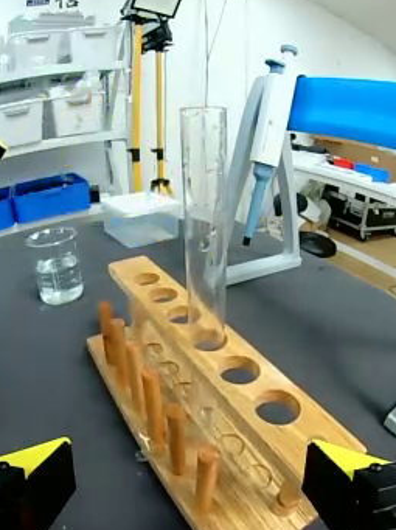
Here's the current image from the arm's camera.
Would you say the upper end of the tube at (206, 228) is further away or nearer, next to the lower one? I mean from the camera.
nearer
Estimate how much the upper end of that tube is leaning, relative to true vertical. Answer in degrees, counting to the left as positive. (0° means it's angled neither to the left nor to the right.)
2
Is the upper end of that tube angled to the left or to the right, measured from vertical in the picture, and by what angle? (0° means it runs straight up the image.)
1° left
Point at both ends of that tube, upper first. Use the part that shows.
(203, 107) and (208, 350)
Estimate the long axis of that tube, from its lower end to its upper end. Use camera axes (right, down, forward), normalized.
x=-0.03, y=-0.90, z=-0.44
